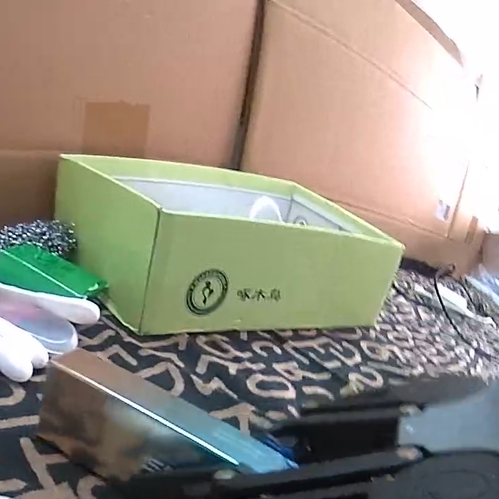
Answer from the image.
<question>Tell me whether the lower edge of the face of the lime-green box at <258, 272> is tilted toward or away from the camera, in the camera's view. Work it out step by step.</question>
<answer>Normal (right, down, forward): (0.61, 0.41, -0.68)
Result: away</answer>
